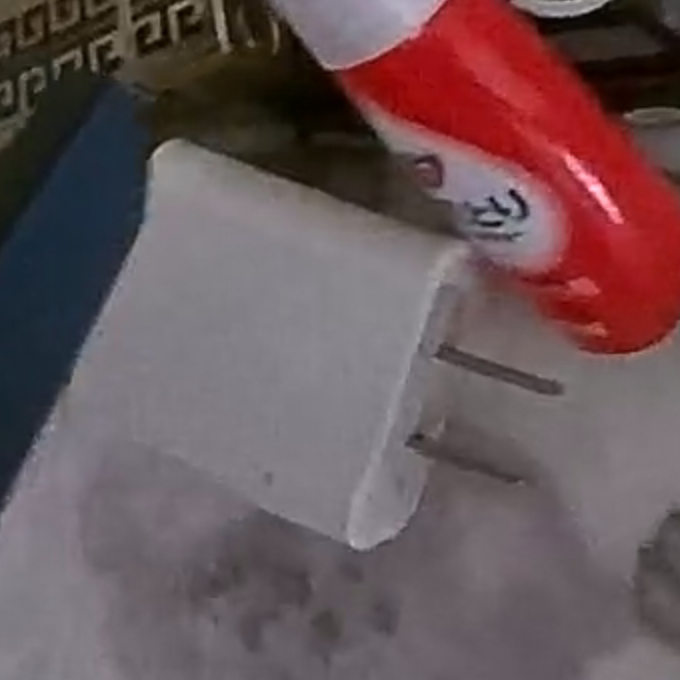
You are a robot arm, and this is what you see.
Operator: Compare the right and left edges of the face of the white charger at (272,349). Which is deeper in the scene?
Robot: left
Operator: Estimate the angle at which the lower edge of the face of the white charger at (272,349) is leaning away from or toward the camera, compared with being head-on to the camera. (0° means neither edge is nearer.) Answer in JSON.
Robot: {"direction": "away", "degrees": 1}
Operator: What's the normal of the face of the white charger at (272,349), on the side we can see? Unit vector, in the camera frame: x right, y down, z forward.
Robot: x=-0.32, y=0.01, z=-0.95
